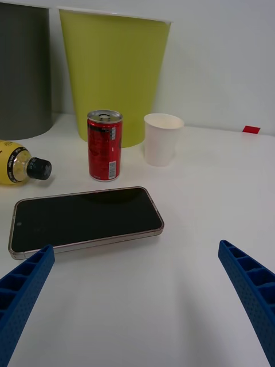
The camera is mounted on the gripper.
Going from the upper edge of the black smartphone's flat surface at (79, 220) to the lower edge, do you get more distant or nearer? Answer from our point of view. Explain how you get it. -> Normal (right, down, forward): x=0.06, y=-0.79, z=-0.61
Result: nearer
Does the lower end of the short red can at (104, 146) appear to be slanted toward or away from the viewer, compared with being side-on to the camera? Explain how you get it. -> Ends: lower (105, 180); upper (103, 110)
Axis, upper to lower (right, down, forward): x=-0.07, y=0.81, z=0.59
Result: away
